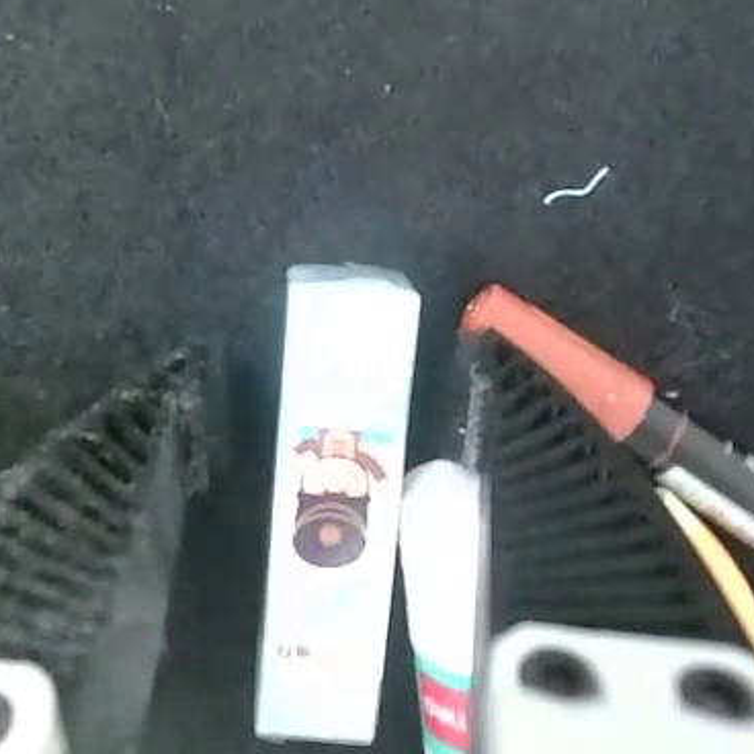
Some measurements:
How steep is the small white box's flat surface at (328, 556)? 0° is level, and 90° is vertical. 2 degrees
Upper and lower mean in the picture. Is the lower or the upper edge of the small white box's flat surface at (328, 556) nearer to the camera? upper
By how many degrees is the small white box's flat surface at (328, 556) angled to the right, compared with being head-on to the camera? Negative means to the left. 1
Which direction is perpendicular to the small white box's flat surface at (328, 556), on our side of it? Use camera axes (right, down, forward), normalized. x=0.07, y=0.31, z=-0.95
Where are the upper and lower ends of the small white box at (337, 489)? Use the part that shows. (360, 266) and (312, 743)
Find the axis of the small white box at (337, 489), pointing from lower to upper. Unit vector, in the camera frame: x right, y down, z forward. x=0.11, y=-0.95, z=-0.29
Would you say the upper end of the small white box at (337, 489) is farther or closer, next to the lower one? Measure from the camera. closer
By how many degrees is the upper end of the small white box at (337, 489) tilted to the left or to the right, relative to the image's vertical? right by 6 degrees
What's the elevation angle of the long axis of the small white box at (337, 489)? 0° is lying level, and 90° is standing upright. 1 degree
